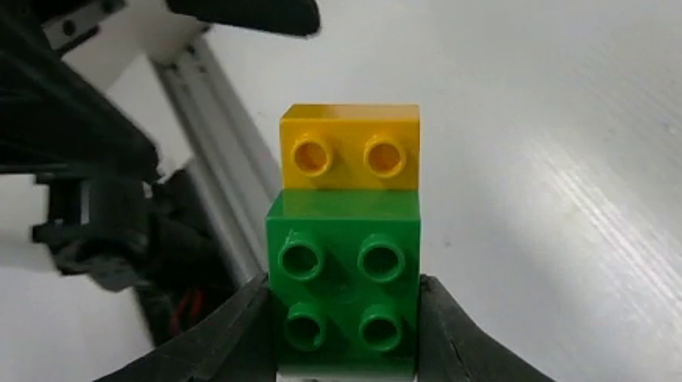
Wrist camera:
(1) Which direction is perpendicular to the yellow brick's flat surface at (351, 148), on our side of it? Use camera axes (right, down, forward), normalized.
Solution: [-0.14, 0.15, -0.98]
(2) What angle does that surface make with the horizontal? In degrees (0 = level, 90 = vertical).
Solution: 40 degrees
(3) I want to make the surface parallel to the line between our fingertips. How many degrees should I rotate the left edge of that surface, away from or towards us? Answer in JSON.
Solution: {"turn": "towards", "degrees": 5}
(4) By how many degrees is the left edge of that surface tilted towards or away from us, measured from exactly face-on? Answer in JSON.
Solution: {"direction": "away", "degrees": 7}
